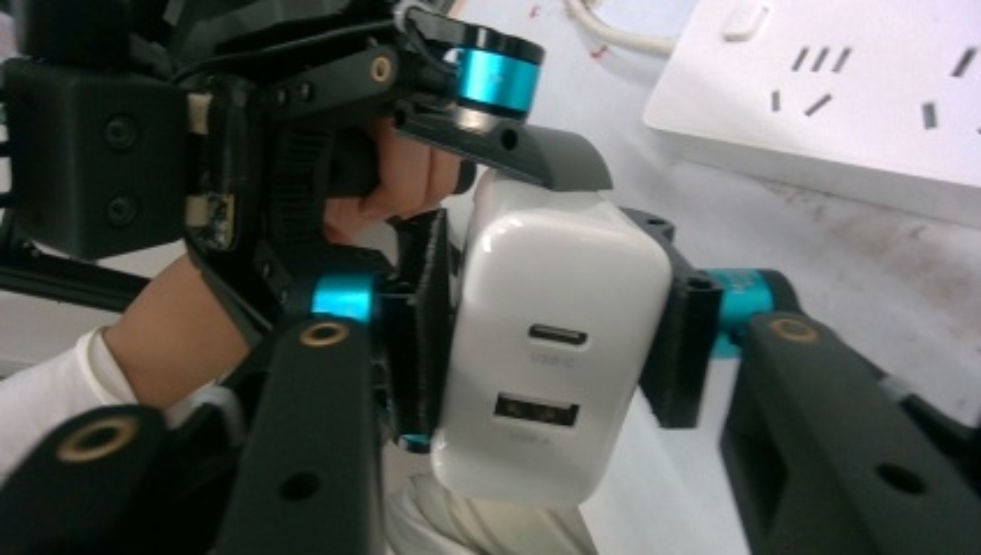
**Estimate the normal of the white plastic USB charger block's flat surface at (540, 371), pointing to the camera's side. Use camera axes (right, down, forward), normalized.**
(-0.08, 0.35, -0.93)

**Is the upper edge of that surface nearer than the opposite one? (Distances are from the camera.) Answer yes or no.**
Yes.

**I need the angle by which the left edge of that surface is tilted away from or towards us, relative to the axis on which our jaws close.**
Away from us by 5°.

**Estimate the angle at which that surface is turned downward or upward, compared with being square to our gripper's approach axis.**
Downward by 2°.

